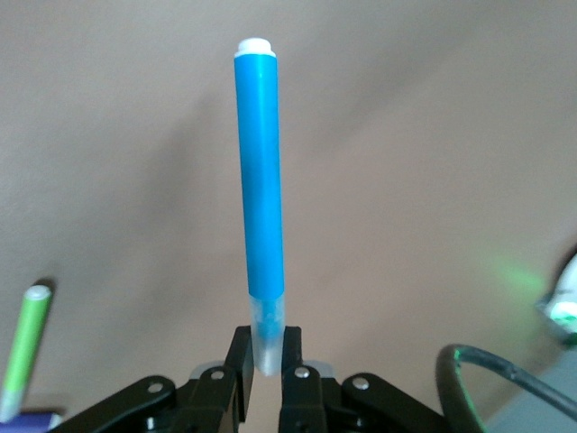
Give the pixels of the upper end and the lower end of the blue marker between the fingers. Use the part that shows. (256, 38) and (269, 375)
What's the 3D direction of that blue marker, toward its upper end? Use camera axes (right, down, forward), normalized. (-0.02, -0.96, -0.29)
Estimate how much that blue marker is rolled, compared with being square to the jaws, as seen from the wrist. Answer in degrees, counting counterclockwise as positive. 0
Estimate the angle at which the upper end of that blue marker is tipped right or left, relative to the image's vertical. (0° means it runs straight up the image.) 2° left.
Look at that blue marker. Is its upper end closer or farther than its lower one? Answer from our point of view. Closer.
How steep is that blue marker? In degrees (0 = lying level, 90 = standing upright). 7°.
